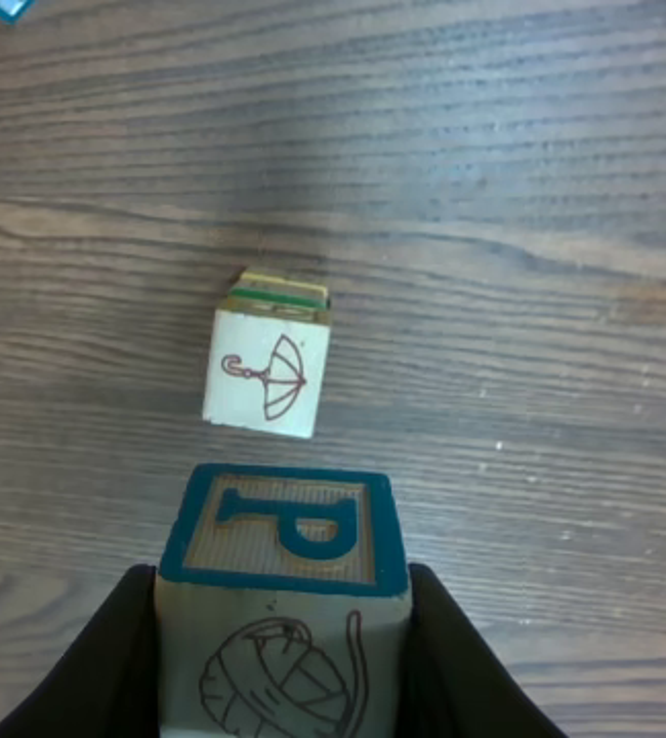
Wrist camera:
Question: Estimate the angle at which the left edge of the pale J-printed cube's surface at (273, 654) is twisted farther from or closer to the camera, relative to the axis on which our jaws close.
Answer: 5 degrees farther from the camera

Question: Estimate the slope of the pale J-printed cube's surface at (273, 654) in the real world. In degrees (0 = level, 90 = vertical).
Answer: 2 degrees

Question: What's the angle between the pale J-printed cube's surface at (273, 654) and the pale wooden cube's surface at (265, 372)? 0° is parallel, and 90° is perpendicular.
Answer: 2 degrees

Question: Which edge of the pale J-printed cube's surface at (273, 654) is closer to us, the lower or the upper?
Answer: the upper edge

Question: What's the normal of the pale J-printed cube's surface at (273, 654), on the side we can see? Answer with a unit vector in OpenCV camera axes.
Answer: [0.01, 0.20, -0.98]

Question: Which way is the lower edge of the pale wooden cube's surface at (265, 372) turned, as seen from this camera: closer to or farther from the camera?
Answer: farther from the camera

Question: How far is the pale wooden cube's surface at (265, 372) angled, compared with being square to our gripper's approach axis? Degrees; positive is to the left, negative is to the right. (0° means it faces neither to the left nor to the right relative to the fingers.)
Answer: 7

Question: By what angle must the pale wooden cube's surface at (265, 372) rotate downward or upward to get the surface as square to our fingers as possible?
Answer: turn it 14 degrees downward

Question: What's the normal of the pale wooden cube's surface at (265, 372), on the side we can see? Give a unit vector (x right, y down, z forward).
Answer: [-0.02, 0.20, -0.98]

